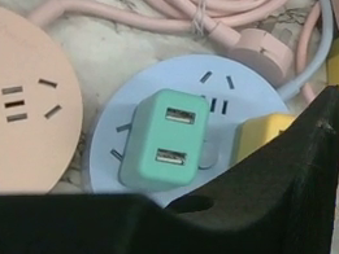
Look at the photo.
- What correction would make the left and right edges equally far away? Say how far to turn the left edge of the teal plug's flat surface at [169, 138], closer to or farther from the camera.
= Turn it farther from the camera by 14 deg
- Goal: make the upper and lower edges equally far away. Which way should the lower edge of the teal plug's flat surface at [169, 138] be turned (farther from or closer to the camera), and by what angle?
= Turn it farther from the camera by 6 deg
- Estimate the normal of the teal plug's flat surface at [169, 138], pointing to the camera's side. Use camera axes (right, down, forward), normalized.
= (0.24, -0.12, -0.96)
